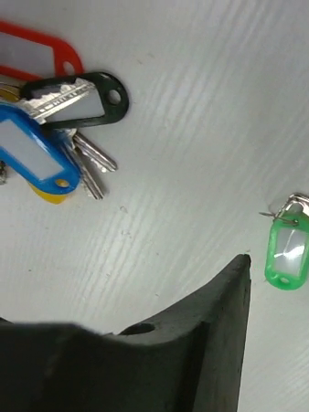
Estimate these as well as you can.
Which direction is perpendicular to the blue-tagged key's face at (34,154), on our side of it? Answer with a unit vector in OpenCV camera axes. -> (-0.08, 0.64, -0.77)
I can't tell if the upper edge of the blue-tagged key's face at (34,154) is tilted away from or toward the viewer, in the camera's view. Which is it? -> toward the viewer
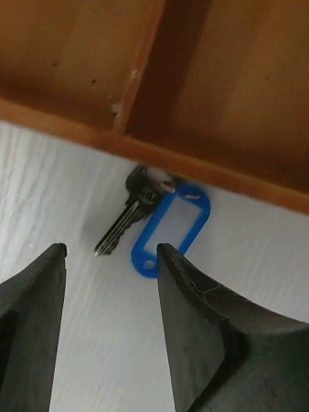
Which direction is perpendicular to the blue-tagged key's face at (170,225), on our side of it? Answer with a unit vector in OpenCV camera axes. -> (0.04, 0.27, -0.96)
